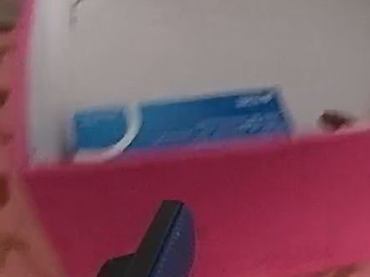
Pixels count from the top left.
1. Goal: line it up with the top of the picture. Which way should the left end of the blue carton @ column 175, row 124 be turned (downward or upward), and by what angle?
Turn it up by 7°.
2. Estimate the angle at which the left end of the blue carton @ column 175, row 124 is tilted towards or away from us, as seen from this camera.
Towards by 6°.
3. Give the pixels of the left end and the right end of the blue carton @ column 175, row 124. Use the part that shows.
column 62, row 138 and column 288, row 109
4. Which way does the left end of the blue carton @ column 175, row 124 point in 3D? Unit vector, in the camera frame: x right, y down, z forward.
[-0.99, 0.13, -0.11]
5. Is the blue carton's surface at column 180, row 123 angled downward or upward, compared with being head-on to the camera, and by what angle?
Up by 40°.
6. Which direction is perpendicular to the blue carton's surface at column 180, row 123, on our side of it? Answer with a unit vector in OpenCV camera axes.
[0.00, -0.62, -0.79]
